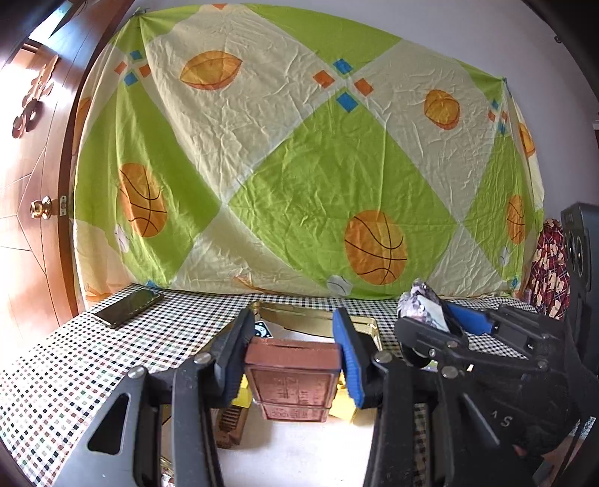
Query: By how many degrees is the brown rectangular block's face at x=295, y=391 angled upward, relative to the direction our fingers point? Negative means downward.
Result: -10
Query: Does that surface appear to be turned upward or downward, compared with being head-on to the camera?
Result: Down.
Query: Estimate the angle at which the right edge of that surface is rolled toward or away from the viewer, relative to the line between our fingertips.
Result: 6 degrees toward.
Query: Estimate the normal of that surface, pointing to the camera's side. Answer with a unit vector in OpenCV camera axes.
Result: (-0.07, 0.37, -0.93)
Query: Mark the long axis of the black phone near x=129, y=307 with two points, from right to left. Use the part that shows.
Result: x=162, y=289 and x=98, y=325
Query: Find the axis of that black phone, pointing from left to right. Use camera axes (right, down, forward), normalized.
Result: (0.18, -0.18, 0.97)
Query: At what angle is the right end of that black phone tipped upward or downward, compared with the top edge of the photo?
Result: 29 degrees up.
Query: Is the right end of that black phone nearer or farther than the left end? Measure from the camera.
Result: Farther.
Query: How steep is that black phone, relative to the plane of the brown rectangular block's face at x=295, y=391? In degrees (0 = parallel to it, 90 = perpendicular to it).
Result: 77 degrees.
